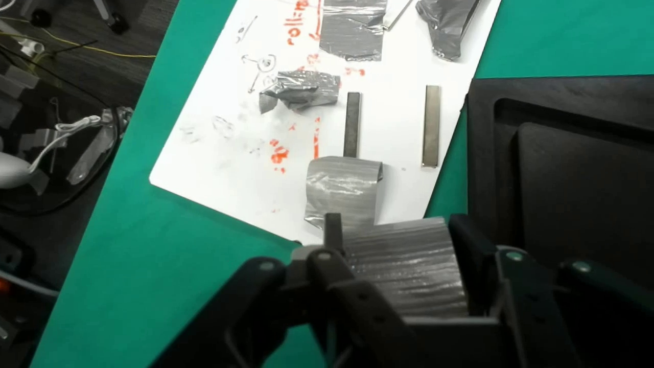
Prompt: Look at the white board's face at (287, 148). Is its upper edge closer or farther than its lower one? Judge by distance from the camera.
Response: farther

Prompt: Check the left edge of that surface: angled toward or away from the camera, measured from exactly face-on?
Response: away from the camera

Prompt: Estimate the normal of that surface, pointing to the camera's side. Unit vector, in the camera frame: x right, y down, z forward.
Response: (-0.21, -0.24, -0.95)

